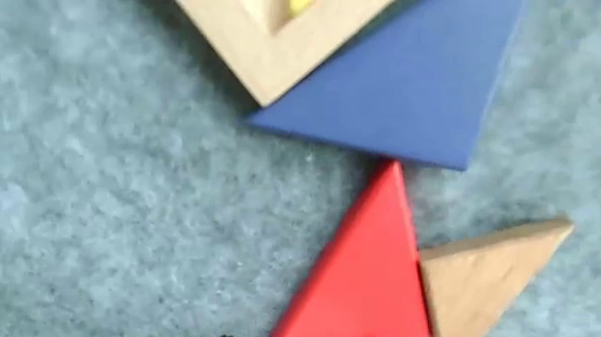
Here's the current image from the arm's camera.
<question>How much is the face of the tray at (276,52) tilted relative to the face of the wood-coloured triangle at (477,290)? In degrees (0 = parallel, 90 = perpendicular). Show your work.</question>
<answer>Normal (right, down, forward): [0.02, 0.30, -0.95]
Other normal: [0.02, 0.30, -0.95]
Result: 0 deg.</answer>
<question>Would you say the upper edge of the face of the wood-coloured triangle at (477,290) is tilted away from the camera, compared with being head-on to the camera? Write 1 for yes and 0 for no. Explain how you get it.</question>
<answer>Normal (right, down, forward): [0.02, 0.30, -0.95]
Result: 0</answer>
